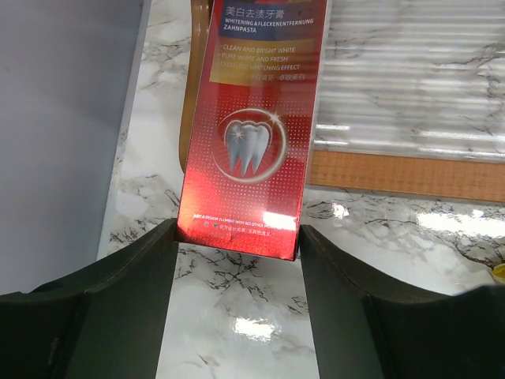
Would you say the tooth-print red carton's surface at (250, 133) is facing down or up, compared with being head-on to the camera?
up
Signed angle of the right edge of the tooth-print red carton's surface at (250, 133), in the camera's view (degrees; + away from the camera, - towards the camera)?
-10
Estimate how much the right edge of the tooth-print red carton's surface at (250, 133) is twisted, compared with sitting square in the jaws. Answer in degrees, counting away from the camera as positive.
-9
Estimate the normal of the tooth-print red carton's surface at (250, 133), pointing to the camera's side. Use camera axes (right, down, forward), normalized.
[-0.16, -0.12, -0.98]
